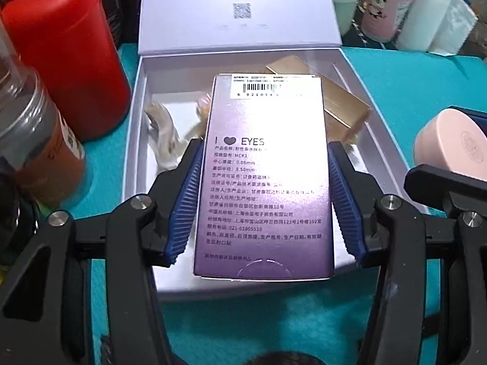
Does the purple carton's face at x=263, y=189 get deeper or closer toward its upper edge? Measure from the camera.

deeper

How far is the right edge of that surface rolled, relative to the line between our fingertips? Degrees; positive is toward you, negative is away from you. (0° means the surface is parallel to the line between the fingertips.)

-1

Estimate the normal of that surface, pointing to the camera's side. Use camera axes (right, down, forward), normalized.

[-0.03, -0.25, -0.97]

